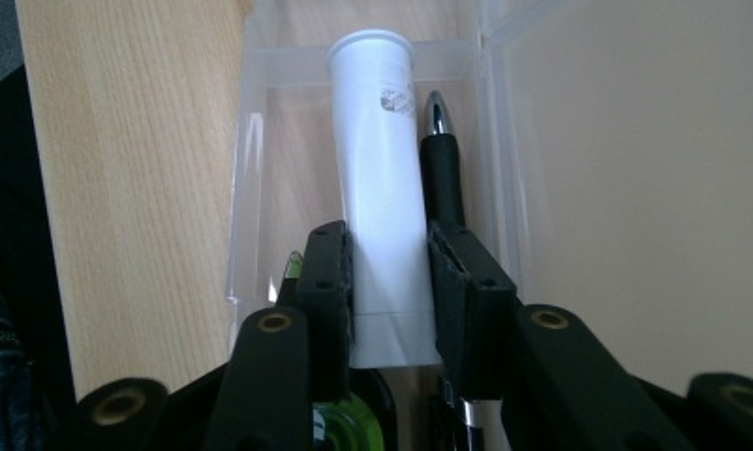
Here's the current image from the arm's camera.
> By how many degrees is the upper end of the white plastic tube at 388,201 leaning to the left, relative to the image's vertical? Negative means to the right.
5
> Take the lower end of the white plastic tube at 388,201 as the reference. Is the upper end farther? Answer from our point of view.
yes
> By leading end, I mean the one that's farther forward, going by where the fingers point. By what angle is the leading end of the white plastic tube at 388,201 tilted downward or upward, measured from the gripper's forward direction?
65° upward
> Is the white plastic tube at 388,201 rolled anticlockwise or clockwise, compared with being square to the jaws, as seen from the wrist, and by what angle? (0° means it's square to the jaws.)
5° anticlockwise
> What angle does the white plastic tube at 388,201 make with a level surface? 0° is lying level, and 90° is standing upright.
4°
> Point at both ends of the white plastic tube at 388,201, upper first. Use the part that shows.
374,29 and 402,365
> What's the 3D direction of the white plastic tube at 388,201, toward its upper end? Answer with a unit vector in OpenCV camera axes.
x=-0.08, y=-0.99, z=0.13
